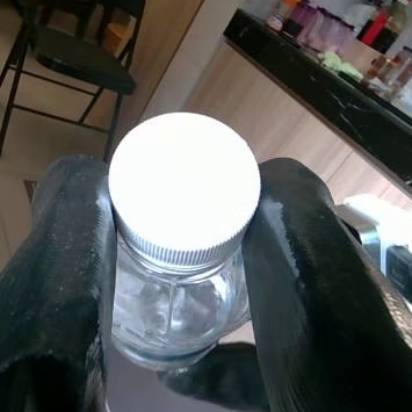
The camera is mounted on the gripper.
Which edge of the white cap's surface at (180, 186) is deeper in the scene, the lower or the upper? upper
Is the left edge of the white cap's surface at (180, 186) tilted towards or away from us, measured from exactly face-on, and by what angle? 2 degrees towards
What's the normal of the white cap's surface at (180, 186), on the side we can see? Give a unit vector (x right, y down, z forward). x=0.08, y=-0.44, z=-0.90
